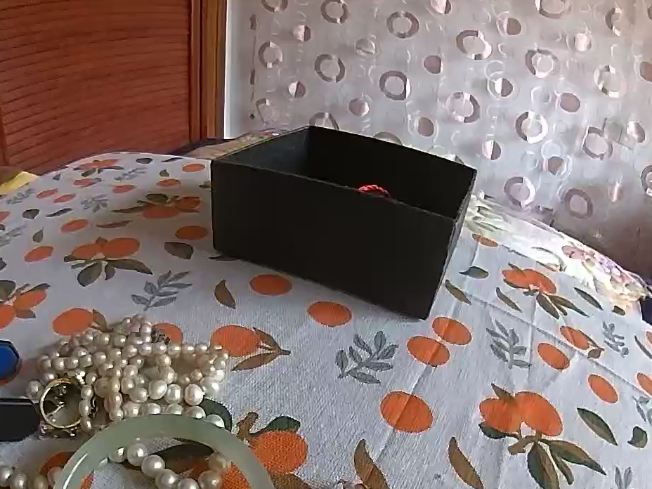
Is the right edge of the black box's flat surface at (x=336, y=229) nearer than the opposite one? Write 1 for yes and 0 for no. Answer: 1
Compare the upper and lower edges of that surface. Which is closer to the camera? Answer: upper
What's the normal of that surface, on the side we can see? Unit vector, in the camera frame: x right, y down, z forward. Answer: [-0.39, 0.38, -0.84]
